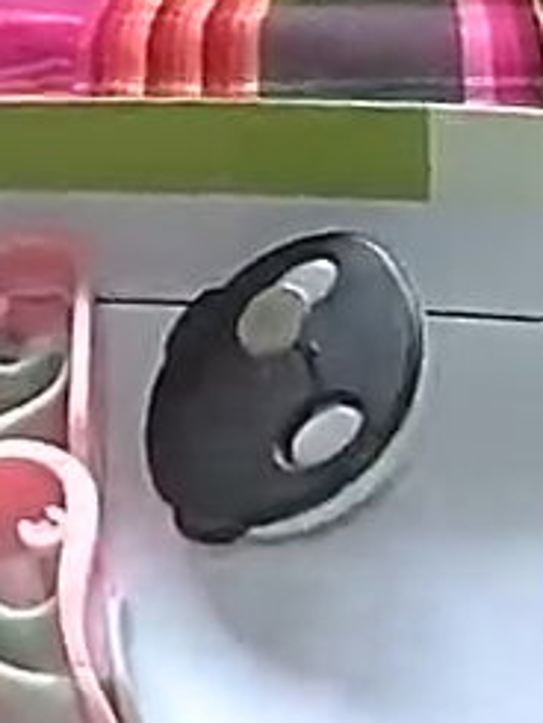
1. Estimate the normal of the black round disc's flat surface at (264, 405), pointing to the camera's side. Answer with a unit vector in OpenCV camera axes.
(-0.47, -0.51, -0.72)
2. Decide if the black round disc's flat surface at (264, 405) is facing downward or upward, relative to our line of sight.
Up
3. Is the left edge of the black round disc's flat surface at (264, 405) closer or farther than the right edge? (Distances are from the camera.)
Farther
